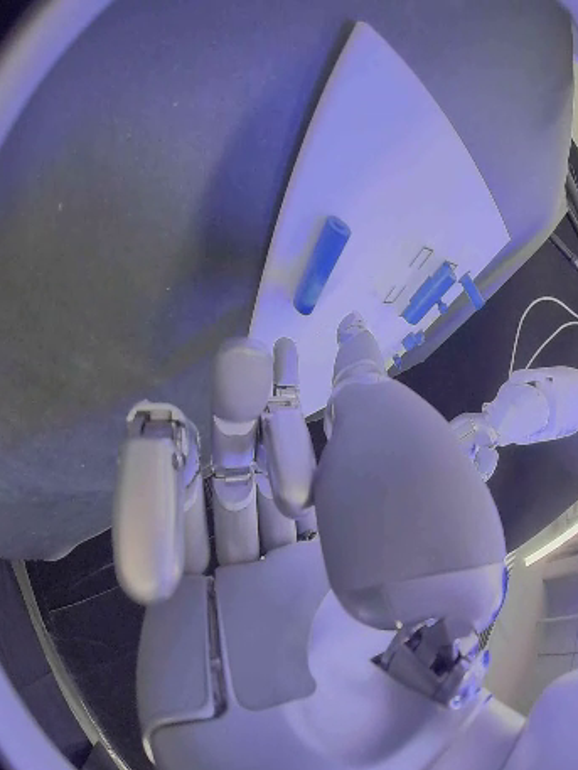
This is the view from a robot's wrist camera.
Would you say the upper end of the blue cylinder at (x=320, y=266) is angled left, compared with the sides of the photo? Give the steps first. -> Ends: upper (x=342, y=220); lower (x=299, y=312)
Result: Nope.
